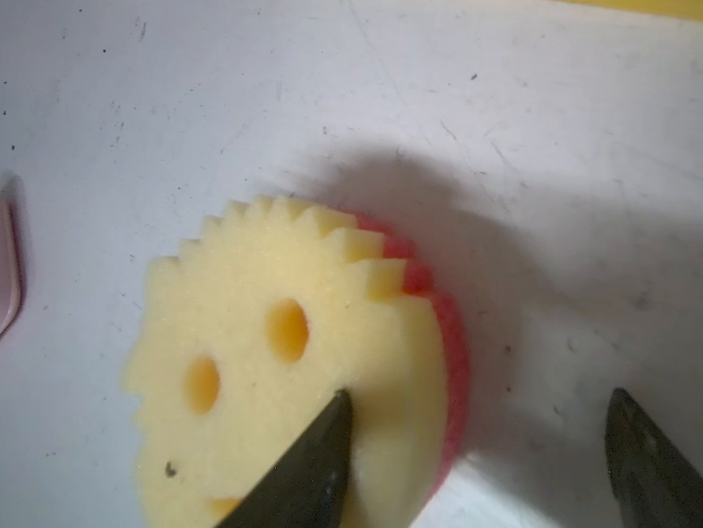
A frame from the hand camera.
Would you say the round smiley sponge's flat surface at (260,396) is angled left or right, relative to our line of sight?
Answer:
Left.
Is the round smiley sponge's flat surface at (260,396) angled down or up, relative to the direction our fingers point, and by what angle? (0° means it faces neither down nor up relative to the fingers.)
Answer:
37° up.
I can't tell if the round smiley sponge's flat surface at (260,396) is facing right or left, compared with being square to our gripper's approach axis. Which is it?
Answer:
Left.
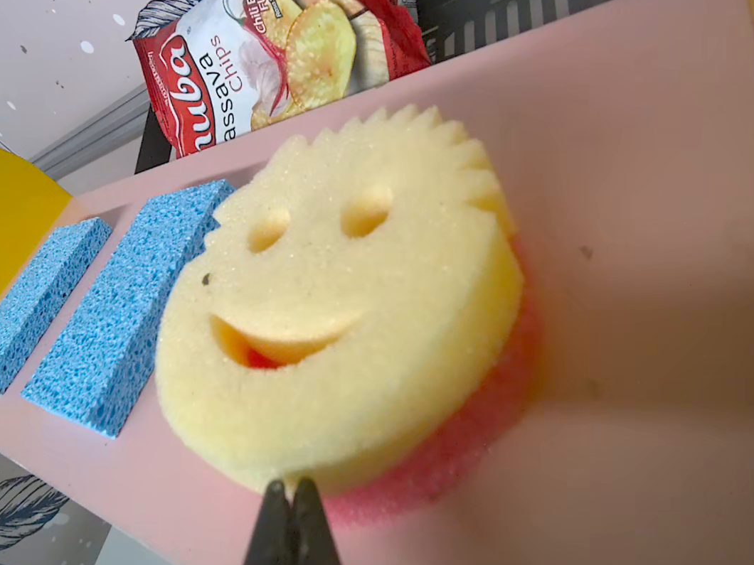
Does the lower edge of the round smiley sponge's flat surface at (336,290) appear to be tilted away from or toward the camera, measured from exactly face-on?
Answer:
Toward.
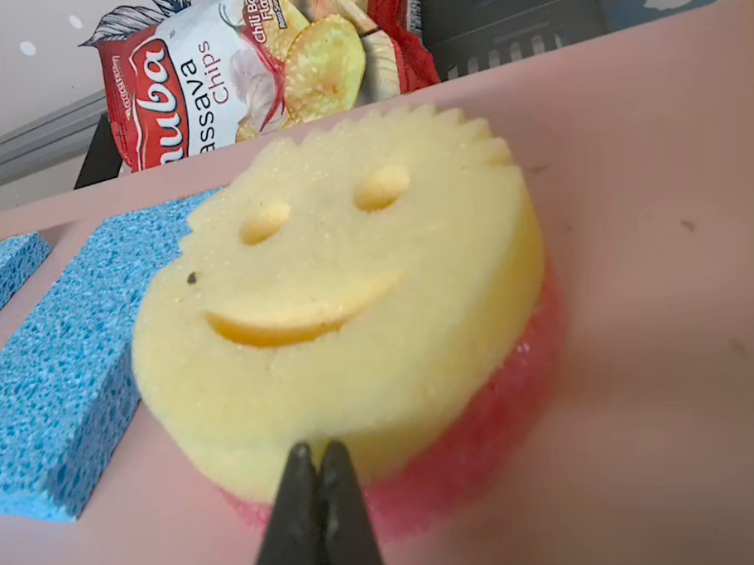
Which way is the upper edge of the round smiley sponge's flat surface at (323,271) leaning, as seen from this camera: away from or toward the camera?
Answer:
Away.
